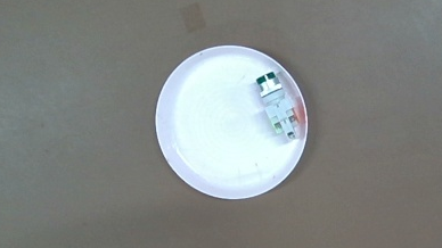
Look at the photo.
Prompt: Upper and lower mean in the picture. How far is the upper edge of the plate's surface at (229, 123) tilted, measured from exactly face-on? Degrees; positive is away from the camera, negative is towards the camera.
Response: -3

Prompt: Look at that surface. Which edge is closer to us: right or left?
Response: The right edge

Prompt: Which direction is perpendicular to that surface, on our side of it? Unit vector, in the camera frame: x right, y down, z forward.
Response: (-0.17, 0.06, -0.98)

